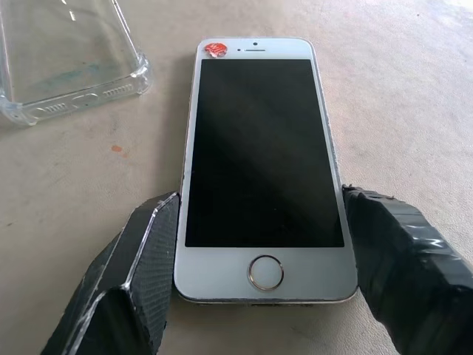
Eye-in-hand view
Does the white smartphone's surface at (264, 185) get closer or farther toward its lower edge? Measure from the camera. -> Closer.
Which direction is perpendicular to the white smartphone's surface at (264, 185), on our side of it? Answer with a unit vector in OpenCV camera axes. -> x=0.01, y=-0.51, z=-0.86
